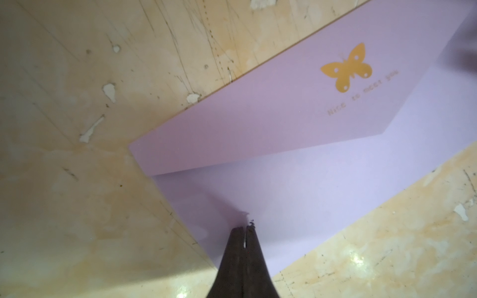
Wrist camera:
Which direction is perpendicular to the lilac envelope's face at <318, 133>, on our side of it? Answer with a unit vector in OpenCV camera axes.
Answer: (0.16, 0.24, -0.96)
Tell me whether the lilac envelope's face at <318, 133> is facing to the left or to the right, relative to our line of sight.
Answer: to the right
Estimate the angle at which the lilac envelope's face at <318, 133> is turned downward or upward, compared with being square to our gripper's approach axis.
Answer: upward by 14°
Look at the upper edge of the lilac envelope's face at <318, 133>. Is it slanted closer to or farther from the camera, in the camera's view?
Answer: closer to the camera
